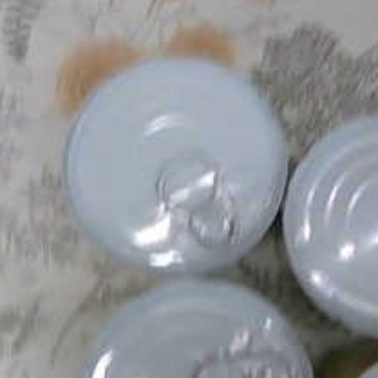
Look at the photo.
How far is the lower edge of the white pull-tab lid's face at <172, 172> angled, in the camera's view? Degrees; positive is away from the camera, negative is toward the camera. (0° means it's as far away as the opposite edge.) -7
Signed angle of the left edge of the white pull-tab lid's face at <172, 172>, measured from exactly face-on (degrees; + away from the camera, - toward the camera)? 4
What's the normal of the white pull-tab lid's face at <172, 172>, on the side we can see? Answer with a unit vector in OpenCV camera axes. x=-0.05, y=-0.09, z=-0.99
